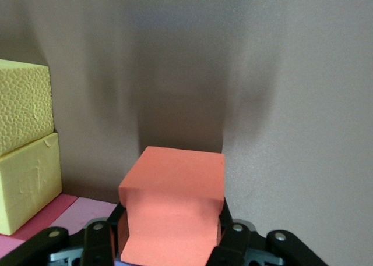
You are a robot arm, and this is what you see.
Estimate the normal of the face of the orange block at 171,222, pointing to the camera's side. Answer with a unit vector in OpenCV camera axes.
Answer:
x=-0.12, y=0.32, z=-0.94
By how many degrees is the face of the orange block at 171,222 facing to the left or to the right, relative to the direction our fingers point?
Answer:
To the left by 7 degrees
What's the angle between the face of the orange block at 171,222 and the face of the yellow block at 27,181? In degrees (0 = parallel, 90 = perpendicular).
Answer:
89 degrees
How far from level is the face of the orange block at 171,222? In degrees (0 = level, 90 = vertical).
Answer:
2 degrees
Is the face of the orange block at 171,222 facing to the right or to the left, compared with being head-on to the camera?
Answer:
To the left
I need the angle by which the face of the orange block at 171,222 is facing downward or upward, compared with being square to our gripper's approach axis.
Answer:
Downward by 12 degrees
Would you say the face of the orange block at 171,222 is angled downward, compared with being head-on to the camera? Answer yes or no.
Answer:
Yes
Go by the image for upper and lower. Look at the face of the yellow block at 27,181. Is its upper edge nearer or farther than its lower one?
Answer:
Nearer
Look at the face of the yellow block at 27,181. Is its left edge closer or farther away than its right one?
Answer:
Closer
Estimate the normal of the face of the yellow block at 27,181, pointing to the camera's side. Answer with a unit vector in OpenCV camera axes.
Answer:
x=0.98, y=0.14, z=-0.10
